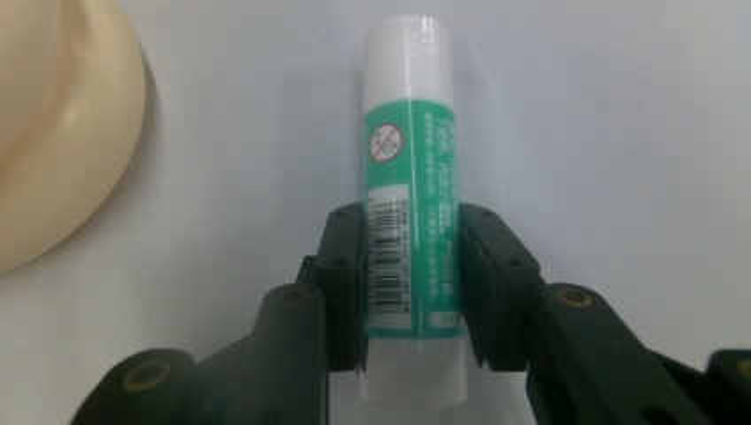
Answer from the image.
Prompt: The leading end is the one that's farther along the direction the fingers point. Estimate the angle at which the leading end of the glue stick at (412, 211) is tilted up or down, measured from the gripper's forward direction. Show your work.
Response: Ends: upper (408, 16); lower (416, 408)
Axis, lower to upper (right, down, forward): x=0.01, y=-0.97, z=0.26
Fingers: x=-0.01, y=-0.31, z=0.95
Result: 57° up.

